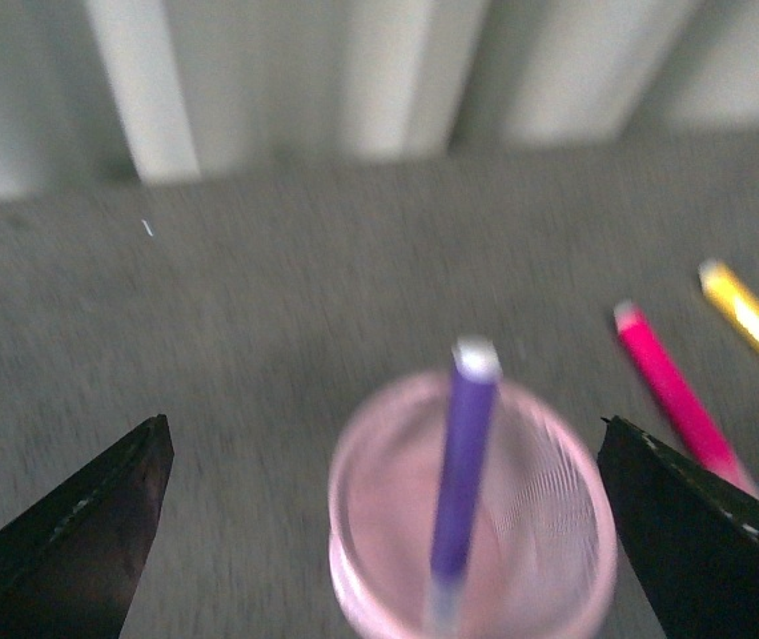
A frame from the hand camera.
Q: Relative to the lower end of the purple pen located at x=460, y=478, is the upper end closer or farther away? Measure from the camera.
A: Closer
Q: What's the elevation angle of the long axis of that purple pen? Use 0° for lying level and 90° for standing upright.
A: 52°
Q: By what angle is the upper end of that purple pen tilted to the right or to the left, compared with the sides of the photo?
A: To the right by 8°
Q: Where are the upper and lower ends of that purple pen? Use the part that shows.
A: x=480, y=337 and x=438, y=636
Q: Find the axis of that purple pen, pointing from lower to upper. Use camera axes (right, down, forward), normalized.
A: [0.08, -0.96, -0.26]
